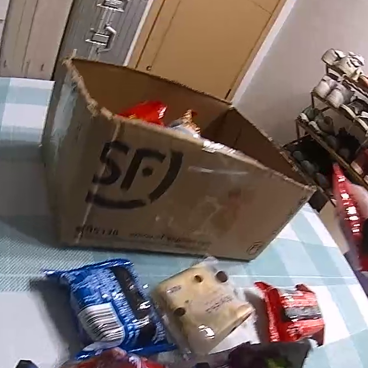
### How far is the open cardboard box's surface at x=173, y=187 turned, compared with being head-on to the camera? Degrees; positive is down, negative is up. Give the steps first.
Normal (right, down, forward): (0.32, 0.61, -0.73)
Result: 40

